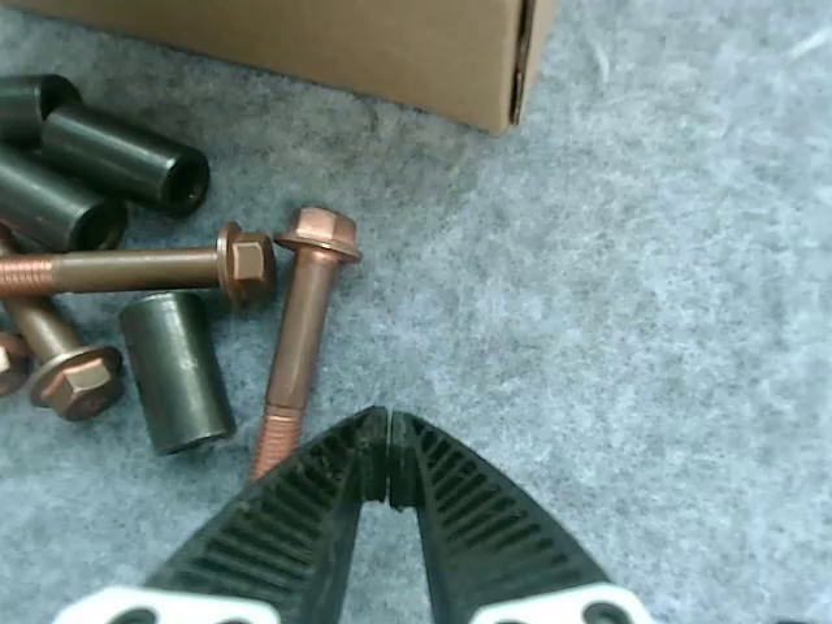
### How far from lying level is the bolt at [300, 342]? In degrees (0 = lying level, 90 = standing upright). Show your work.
Ends: upper [329, 210]; lower [269, 480]
Axis, lower to upper (right, down, forward): x=0.21, y=-0.98, z=0.04
Up: x=-0.10, y=-0.15, z=-0.98
Result: 5°

